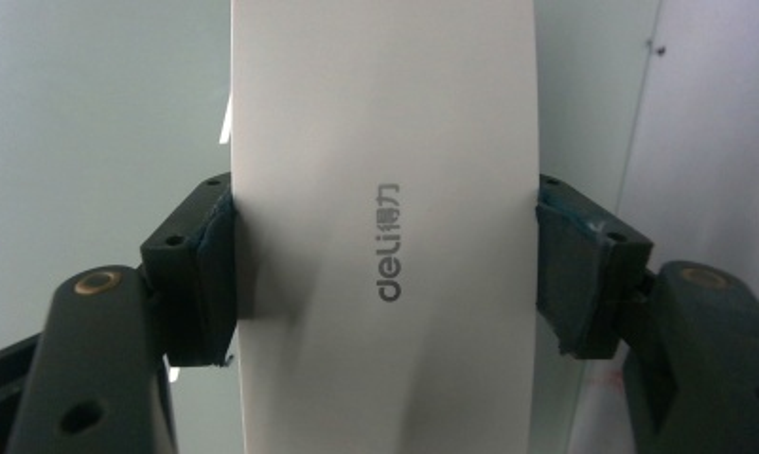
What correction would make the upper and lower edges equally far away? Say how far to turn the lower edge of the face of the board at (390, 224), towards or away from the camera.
turn it towards the camera by 4 deg
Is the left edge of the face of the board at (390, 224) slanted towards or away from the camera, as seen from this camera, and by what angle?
towards by 2 deg
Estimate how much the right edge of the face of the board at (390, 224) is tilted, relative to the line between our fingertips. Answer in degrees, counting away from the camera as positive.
-3
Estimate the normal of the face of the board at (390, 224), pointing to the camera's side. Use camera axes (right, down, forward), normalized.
(0.00, 0.08, -1.00)
